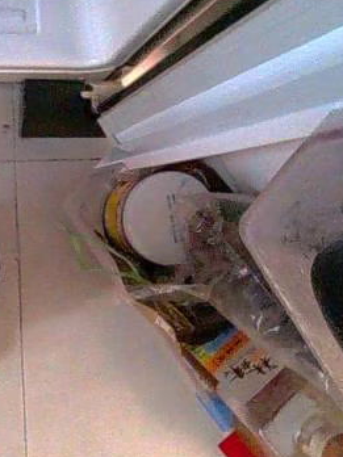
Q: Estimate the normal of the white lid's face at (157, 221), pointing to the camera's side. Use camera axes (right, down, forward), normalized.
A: x=-0.14, y=0.05, z=-0.99
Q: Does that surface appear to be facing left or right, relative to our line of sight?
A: Left.
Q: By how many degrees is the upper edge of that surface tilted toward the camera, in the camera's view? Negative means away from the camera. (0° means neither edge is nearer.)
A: 2
